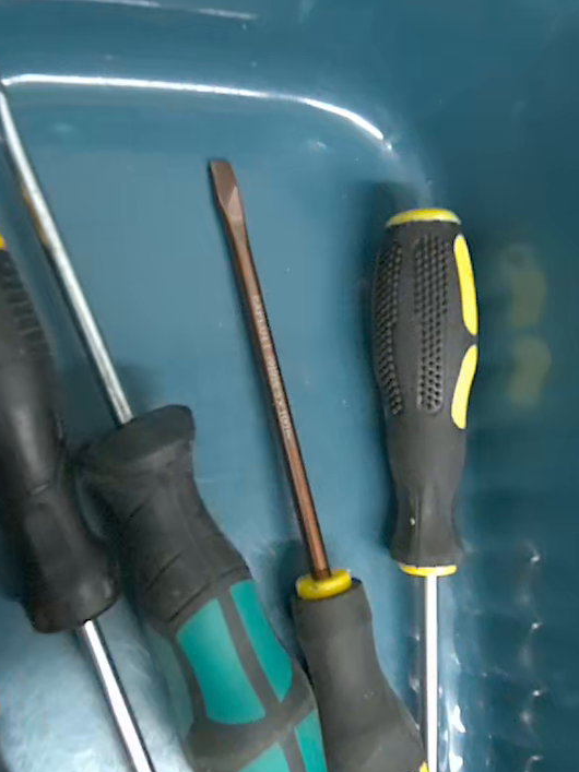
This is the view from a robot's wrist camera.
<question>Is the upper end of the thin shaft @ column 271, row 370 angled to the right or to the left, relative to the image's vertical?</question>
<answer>to the left</answer>
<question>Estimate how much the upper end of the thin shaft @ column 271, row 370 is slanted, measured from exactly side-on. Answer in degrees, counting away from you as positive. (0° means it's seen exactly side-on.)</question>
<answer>4</answer>
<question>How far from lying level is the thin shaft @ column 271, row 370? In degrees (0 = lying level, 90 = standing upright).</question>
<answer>5 degrees</answer>
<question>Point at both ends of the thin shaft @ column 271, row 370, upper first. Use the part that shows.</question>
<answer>column 218, row 158 and column 323, row 577</answer>
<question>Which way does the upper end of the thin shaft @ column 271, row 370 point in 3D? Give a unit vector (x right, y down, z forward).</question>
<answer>x=-0.26, y=-0.96, z=0.04</answer>
